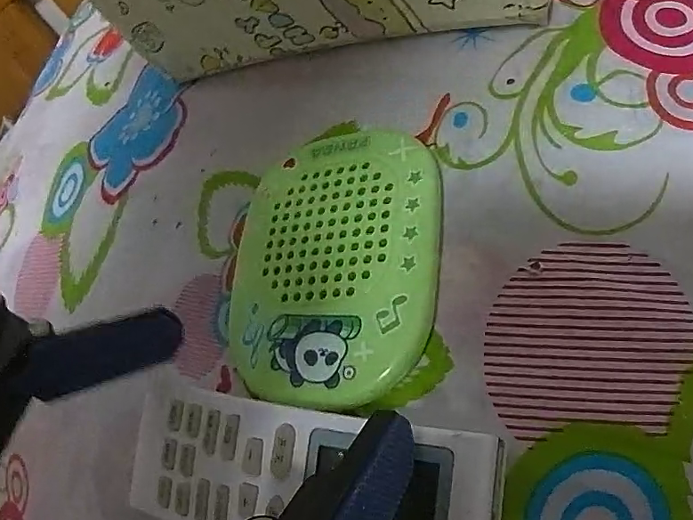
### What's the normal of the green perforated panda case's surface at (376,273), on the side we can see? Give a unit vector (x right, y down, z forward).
x=-0.47, y=-0.39, z=-0.79

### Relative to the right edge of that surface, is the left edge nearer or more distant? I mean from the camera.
more distant

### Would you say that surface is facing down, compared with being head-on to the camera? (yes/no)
no

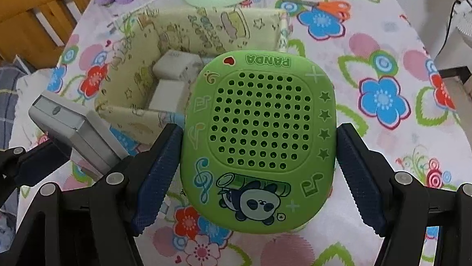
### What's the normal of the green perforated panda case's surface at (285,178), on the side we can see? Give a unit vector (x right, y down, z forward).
x=-0.09, y=-0.20, z=-0.98

